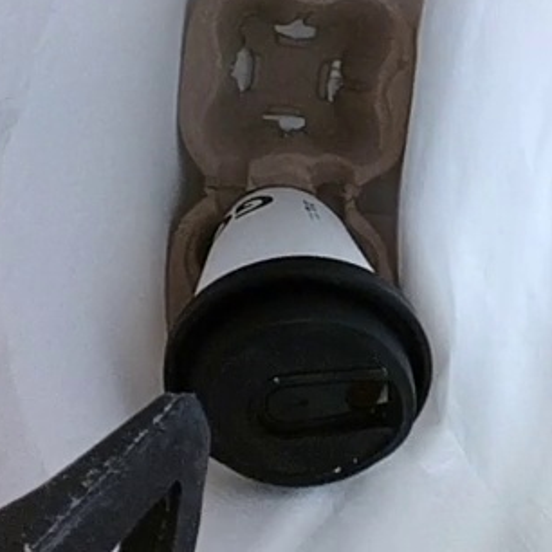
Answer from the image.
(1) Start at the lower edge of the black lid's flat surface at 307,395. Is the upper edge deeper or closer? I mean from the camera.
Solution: Closer.
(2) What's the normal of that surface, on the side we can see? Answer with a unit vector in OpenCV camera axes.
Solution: x=0.00, y=0.42, z=-0.91
